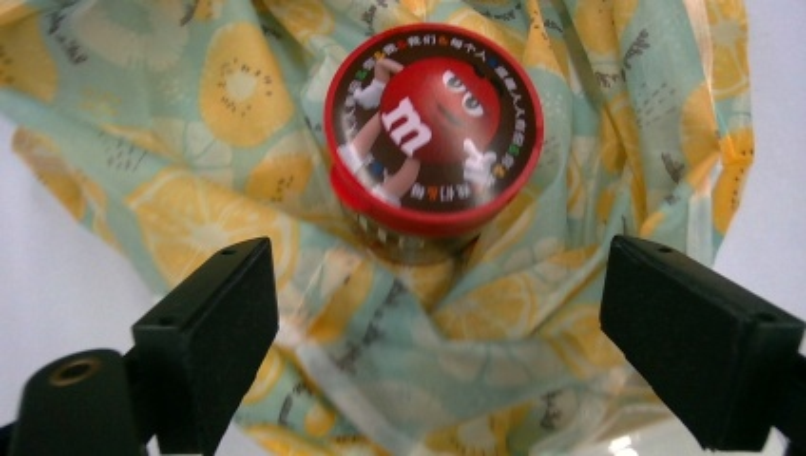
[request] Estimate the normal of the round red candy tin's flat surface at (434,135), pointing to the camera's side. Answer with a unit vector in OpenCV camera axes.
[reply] (0.05, -0.24, -0.97)
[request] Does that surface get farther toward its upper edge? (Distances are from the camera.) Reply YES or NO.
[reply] YES
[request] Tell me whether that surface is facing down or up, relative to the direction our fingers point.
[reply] Up.
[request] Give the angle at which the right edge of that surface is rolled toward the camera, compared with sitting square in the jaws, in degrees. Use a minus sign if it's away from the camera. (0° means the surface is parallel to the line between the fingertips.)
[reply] -2
